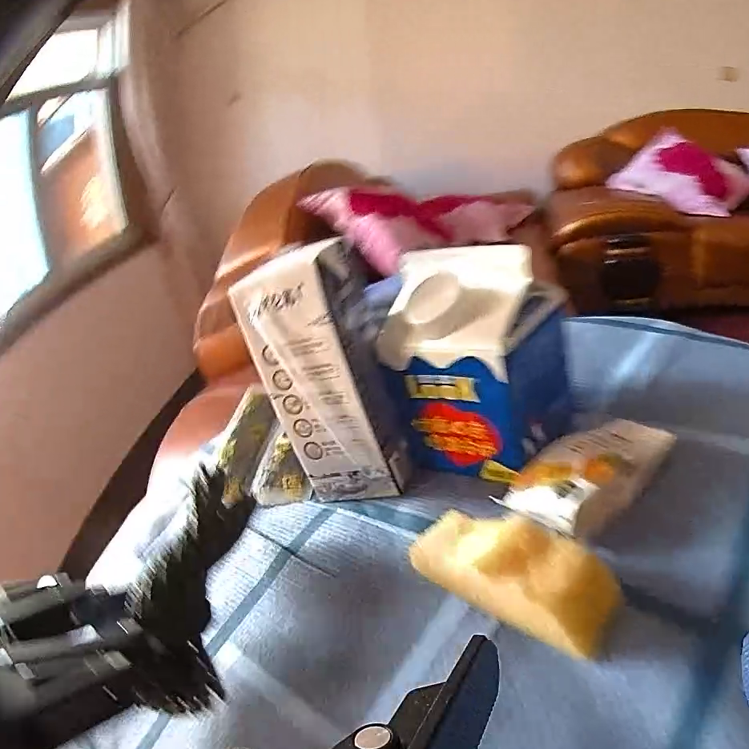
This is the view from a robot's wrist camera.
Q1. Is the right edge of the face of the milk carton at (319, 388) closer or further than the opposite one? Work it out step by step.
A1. Normal (right, down, forward): (-0.34, 0.47, -0.82)
Result: Closer

